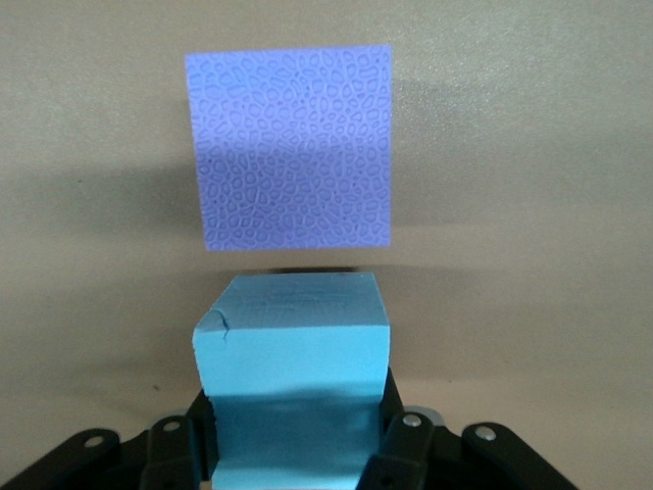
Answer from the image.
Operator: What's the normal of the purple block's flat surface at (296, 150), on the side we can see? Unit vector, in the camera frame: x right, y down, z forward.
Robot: [-0.07, 0.29, -0.96]
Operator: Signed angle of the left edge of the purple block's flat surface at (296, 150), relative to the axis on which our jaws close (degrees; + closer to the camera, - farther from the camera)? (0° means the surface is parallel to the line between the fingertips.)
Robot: -4
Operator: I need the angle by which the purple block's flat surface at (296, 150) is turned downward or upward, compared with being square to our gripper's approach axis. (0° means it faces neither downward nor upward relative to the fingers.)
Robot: Down by 10 deg
